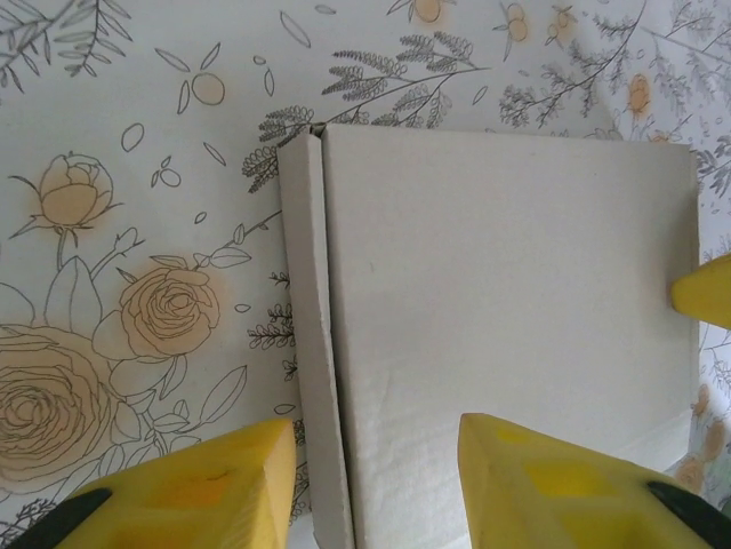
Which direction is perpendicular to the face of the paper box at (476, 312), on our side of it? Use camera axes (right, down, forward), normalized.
(0.50, 0.02, -0.87)
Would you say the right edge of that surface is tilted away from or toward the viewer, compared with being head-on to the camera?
Away from the viewer
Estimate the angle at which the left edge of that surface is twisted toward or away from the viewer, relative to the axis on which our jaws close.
Toward the viewer by 31 degrees
